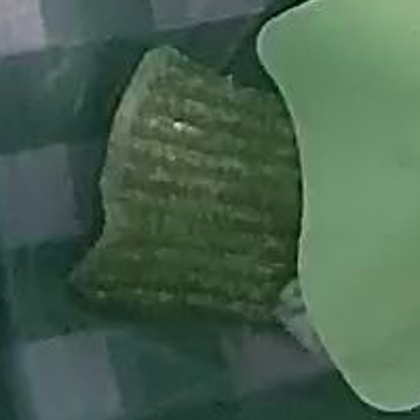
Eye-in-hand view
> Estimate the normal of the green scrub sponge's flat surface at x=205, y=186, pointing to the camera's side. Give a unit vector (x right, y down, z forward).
x=0.27, y=0.03, z=-0.96
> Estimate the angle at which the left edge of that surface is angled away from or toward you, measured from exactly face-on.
Toward me by 16 degrees.
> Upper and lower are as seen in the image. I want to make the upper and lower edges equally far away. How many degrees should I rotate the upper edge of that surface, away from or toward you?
Turn it away from me by 1 degree.
